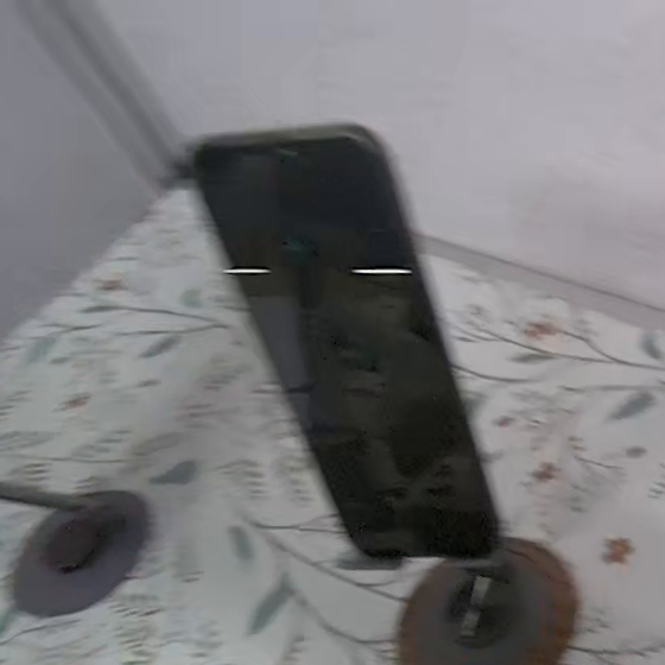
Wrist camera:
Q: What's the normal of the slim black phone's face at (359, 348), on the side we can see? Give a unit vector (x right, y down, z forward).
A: x=-0.48, y=0.34, z=-0.80
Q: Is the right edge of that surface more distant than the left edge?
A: No
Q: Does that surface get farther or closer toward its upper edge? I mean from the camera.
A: Closer
